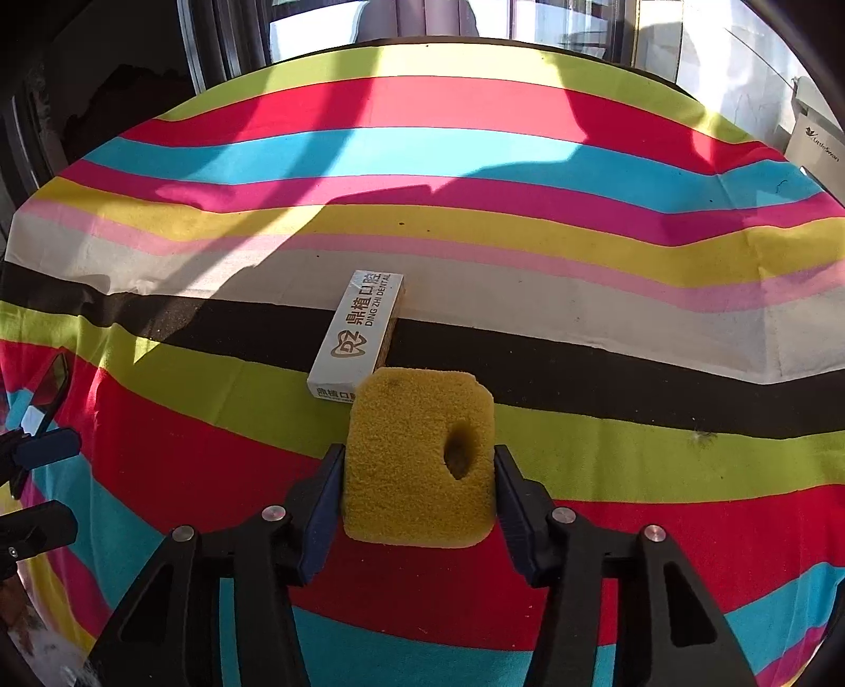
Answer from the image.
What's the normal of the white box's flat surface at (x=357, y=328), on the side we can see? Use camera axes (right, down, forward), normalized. (-0.01, -0.62, -0.78)
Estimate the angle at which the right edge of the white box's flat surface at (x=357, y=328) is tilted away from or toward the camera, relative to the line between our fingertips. 2° toward the camera.
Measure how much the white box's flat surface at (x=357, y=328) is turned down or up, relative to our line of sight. 42° up.
